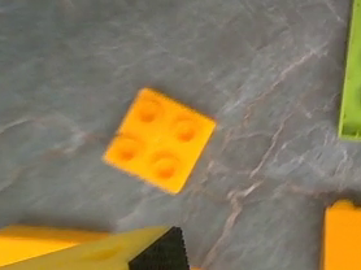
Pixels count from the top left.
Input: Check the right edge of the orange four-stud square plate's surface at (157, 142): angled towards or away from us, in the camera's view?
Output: Towards us
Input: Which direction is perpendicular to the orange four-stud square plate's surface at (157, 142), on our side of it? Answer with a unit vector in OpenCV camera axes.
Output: (-0.20, 0.09, -0.98)
